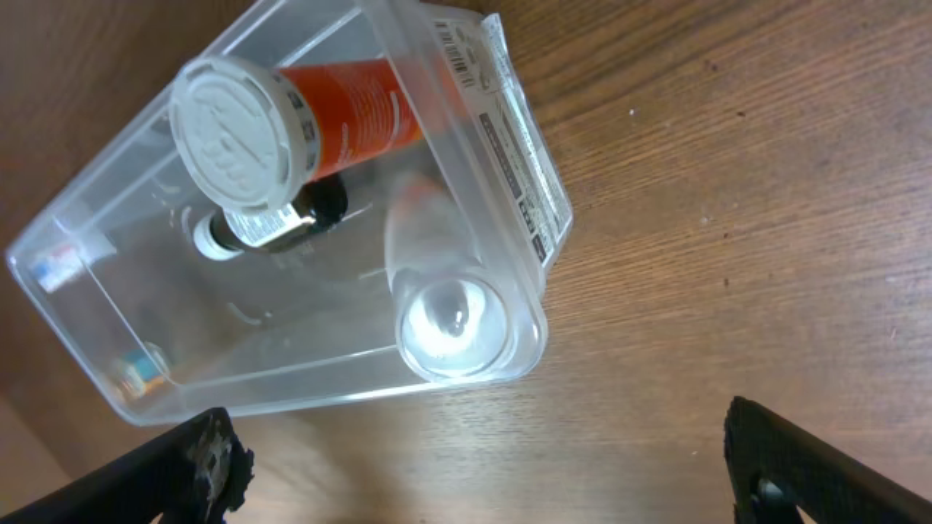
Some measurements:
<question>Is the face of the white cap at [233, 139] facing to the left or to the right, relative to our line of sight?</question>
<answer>left</answer>
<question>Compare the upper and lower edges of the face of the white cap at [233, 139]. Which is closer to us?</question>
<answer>upper</answer>
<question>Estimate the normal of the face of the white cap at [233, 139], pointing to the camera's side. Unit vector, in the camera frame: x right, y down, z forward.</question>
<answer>(-0.32, 0.39, -0.87)</answer>
